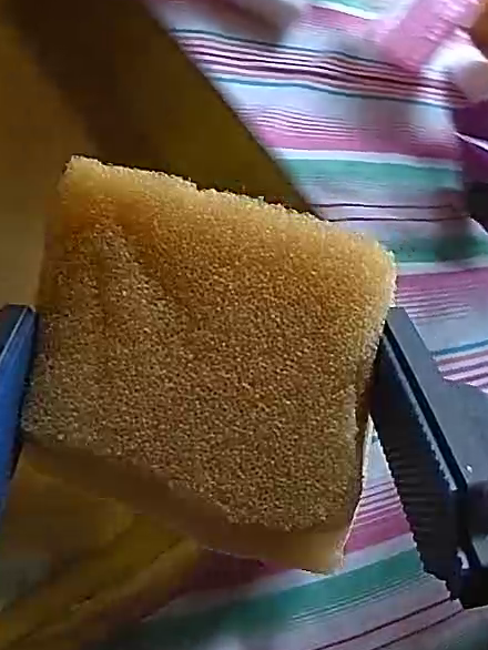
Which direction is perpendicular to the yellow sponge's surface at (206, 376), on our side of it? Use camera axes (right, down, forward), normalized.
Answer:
(0.00, -0.17, -0.99)
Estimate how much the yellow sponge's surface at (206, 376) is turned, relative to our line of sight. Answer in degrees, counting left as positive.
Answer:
3
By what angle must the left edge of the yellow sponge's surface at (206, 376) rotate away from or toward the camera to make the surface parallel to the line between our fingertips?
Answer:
turn it 4 deg toward the camera
